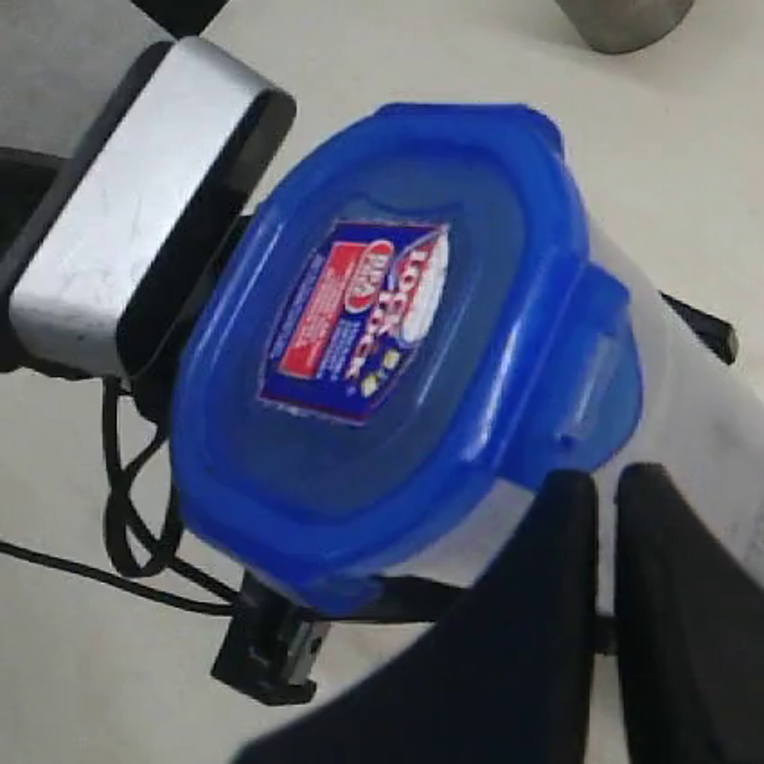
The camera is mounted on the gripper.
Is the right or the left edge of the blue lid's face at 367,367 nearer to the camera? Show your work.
Normal (right, down, forward): (-0.64, -0.35, -0.68)
Result: right
